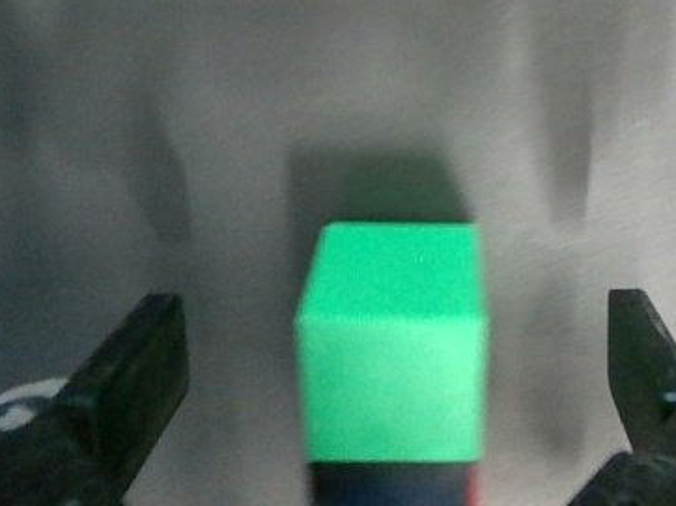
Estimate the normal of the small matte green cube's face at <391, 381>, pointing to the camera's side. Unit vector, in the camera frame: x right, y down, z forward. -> [-0.12, 0.50, -0.86]
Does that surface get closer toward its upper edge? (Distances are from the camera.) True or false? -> true
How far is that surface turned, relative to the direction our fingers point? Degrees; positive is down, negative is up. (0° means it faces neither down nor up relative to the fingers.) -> 11
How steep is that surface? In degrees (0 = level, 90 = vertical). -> 3°
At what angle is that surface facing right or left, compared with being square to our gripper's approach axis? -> 0°
